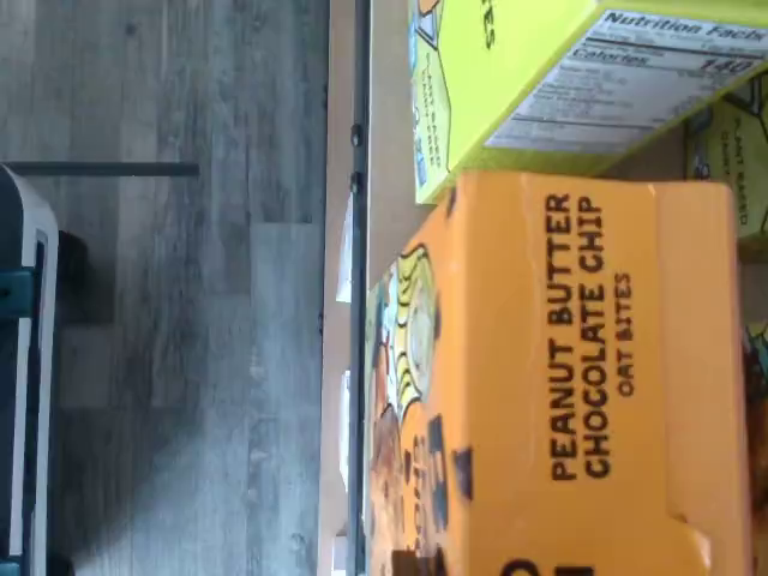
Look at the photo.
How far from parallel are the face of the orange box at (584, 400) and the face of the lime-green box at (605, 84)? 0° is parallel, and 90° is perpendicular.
89°
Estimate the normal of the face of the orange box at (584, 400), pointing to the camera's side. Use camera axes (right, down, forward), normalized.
[0.06, -0.12, -0.99]
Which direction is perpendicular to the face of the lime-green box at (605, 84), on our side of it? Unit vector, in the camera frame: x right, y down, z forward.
[-0.02, 0.99, -0.14]
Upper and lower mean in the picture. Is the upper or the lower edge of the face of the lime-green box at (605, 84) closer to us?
the upper edge
